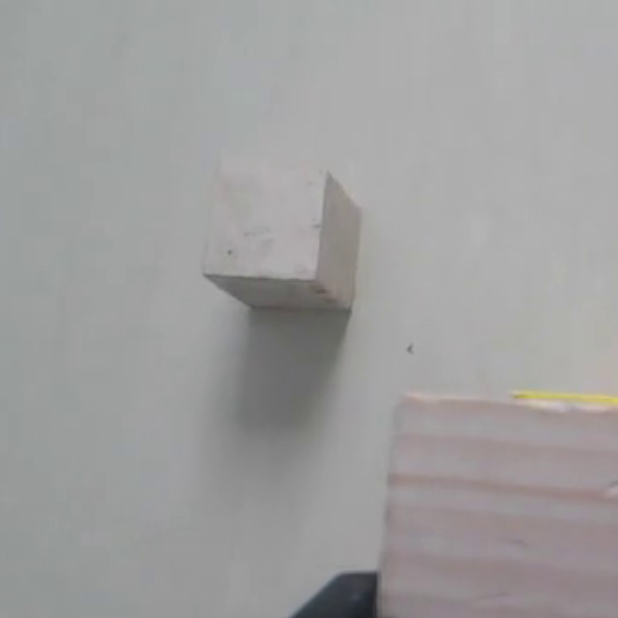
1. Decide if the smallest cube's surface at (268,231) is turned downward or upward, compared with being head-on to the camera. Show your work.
Normal (right, down, forward): [-0.33, -0.28, -0.90]
Result: upward
